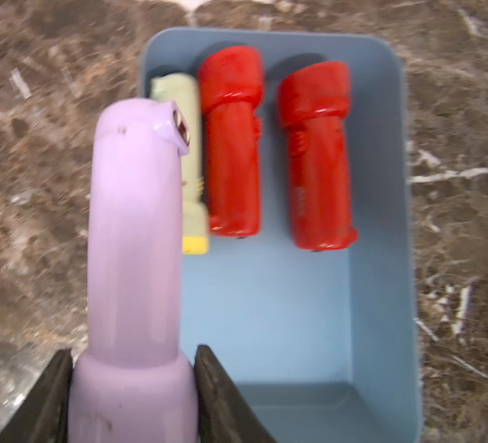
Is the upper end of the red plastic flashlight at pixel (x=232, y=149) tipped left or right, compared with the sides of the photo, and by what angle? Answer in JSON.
{"direction": "left", "degrees": 1}
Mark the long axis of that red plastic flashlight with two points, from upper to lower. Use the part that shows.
(x=230, y=47) and (x=234, y=237)
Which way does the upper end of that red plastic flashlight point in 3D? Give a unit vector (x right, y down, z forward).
(-0.02, -1.00, 0.01)
